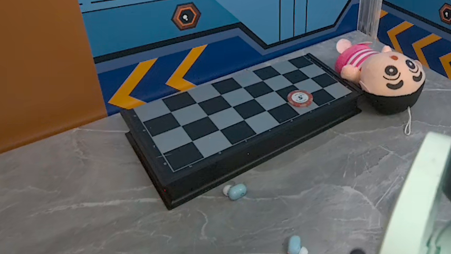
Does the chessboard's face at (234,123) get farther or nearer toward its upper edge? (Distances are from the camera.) farther
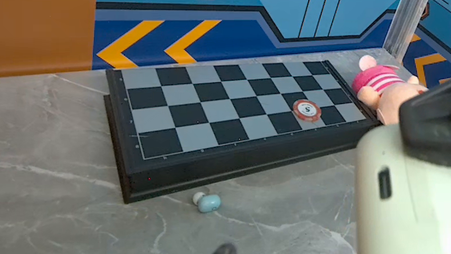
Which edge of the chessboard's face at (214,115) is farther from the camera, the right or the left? right
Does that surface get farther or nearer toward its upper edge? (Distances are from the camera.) farther
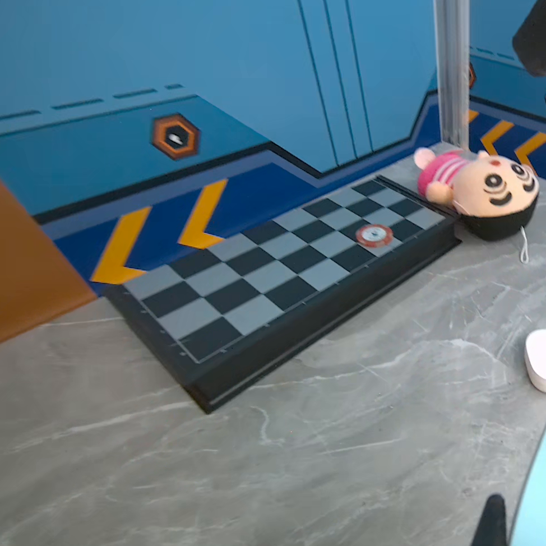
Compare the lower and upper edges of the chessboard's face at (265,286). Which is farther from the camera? upper
